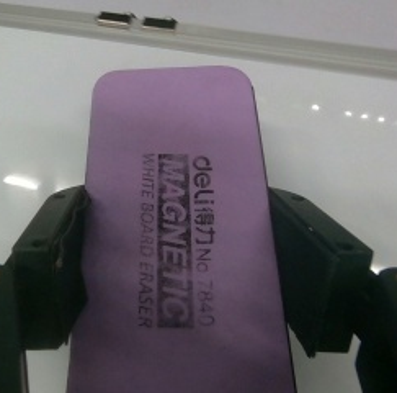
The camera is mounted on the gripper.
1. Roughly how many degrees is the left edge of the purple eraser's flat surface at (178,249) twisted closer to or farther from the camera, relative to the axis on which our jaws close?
5° farther from the camera
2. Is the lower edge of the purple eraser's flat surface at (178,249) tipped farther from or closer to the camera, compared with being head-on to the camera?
Closer to the camera
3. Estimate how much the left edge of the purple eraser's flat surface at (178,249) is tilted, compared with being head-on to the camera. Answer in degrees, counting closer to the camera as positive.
2
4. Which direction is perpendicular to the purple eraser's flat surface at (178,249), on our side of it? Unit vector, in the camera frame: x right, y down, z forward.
[0.08, -0.34, -0.94]
